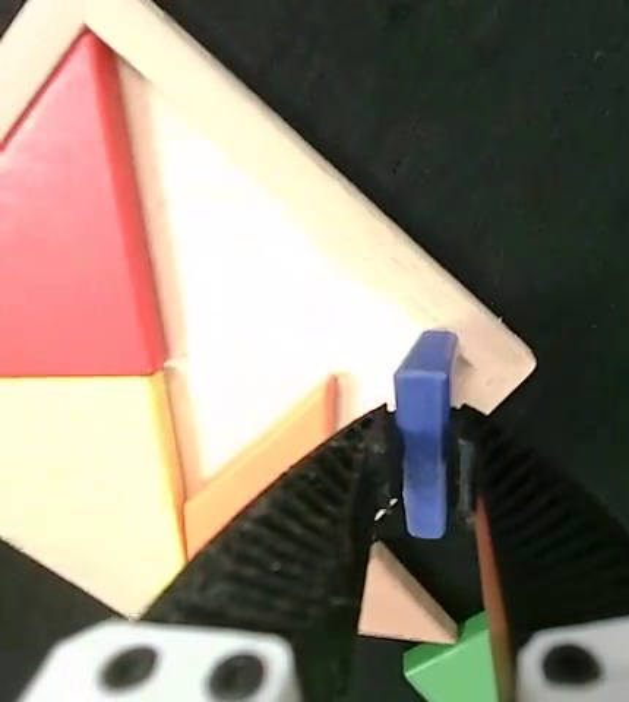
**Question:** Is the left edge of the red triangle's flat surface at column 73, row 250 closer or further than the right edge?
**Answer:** further

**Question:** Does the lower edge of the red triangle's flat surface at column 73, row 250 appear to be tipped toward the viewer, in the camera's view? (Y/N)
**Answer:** N

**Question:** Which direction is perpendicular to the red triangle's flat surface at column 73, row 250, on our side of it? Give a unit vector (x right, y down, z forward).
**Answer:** x=-0.18, y=0.31, z=-0.93

